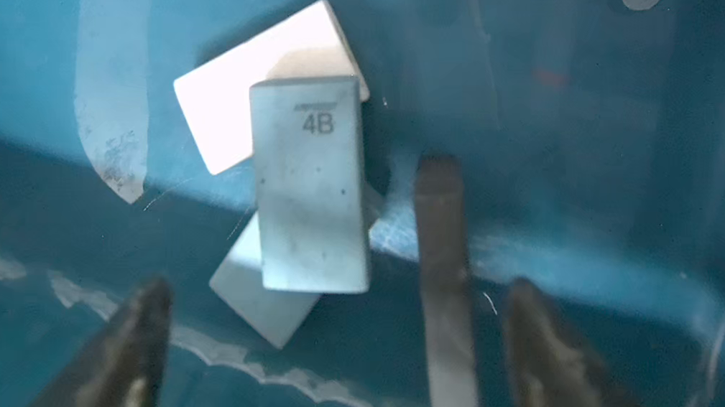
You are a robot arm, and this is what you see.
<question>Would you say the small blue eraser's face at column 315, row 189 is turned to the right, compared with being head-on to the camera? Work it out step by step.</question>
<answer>Normal (right, down, forward): [-0.13, 0.39, -0.91]
Result: Nope.</answer>
